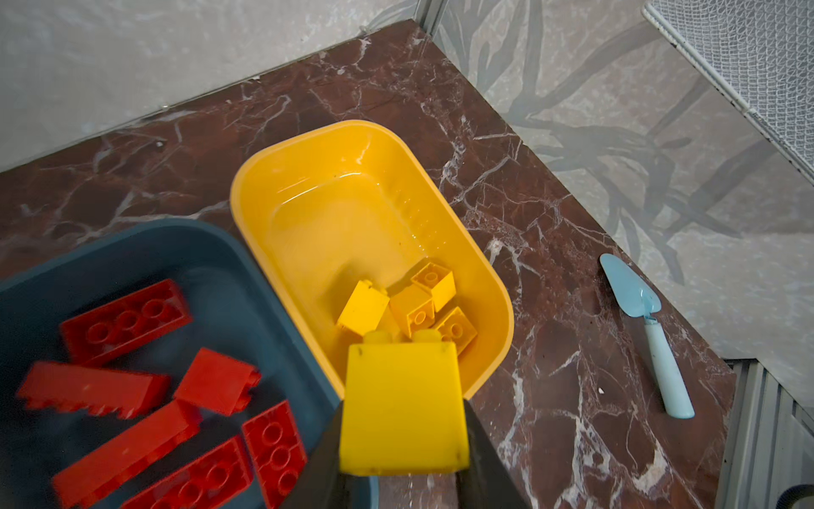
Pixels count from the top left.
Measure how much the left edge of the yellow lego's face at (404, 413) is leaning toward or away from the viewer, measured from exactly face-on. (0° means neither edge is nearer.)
Toward the viewer by 1 deg.
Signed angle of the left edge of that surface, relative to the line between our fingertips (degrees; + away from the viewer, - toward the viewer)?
-1
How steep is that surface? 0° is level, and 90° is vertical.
21 deg.
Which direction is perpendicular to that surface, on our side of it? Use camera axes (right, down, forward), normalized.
[0.03, -0.57, -0.82]
